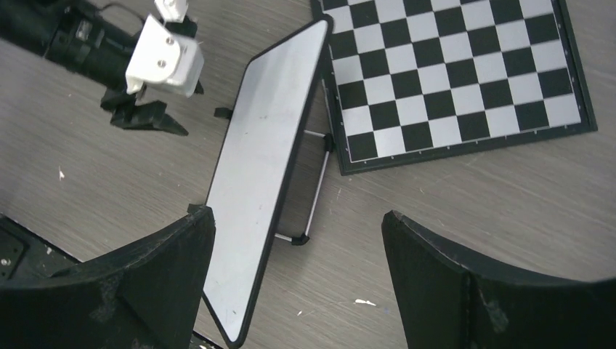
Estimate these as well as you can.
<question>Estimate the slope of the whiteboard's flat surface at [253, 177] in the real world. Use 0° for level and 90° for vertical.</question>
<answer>49°</answer>
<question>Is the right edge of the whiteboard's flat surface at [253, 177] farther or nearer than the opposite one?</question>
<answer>Nearer</answer>
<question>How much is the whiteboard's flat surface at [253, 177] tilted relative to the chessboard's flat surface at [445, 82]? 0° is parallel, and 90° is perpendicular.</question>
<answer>50°</answer>
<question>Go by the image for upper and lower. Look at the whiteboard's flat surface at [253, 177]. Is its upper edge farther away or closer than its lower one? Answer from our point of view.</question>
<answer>Farther away</answer>
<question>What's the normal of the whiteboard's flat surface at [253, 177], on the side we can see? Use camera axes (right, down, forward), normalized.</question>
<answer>x=-0.80, y=-0.25, z=-0.55</answer>
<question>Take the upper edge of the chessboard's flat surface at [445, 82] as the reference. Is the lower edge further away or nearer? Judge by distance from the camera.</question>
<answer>Nearer</answer>
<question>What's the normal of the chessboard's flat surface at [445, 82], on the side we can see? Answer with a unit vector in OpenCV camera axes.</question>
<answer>x=-0.10, y=-0.09, z=-0.99</answer>
